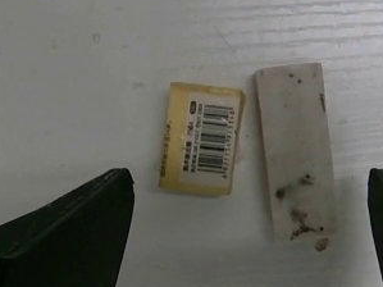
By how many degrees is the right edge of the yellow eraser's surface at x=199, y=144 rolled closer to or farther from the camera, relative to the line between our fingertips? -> 3 degrees farther
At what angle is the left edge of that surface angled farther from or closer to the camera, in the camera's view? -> 5 degrees farther
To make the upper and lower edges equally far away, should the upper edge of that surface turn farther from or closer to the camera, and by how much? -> turn it 1 degree farther from the camera
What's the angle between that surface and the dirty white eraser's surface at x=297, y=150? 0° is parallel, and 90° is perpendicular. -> 1 degree
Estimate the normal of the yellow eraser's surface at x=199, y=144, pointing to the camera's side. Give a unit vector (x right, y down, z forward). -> x=-0.10, y=0.02, z=-0.99
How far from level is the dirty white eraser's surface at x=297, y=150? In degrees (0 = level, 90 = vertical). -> 1 degree
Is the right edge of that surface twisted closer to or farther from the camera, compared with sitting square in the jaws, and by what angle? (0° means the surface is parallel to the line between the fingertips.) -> 3 degrees farther
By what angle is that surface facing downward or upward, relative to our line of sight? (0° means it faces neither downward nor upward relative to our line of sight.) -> 3 degrees down
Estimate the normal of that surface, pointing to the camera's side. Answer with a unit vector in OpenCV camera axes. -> x=-0.09, y=0.04, z=-0.99
